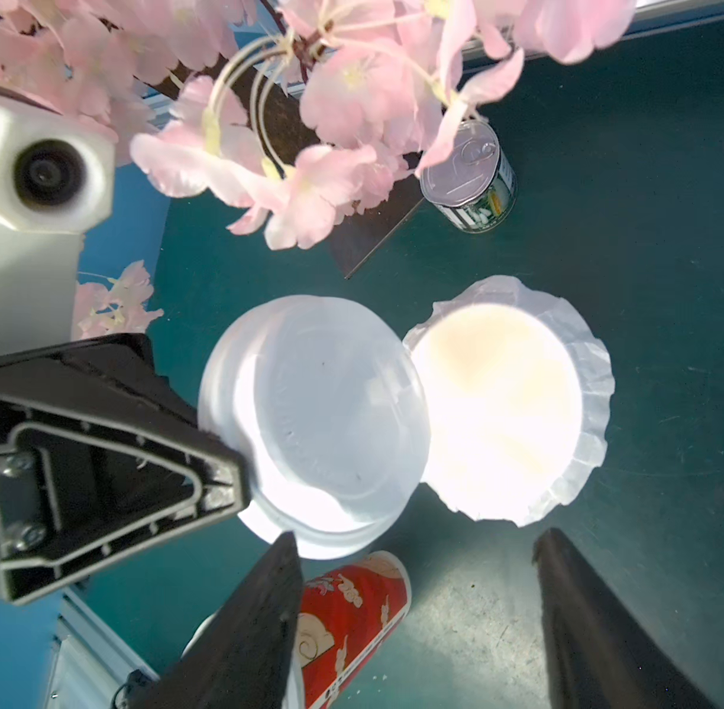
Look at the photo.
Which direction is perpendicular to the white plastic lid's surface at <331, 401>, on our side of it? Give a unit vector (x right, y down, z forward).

x=0.57, y=-0.19, z=-0.80

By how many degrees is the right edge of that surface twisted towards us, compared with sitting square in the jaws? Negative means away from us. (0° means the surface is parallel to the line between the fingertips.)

-41

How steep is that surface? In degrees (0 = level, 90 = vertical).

70°

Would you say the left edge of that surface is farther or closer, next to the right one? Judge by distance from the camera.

closer

